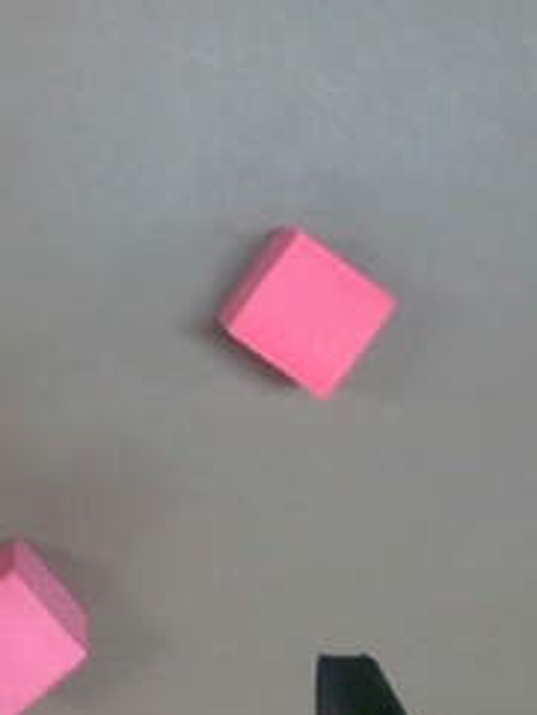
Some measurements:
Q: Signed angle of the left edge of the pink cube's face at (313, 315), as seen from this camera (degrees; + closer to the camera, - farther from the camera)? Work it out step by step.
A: Normal (right, down, forward): [0.12, 0.15, -0.98]
Result: 9
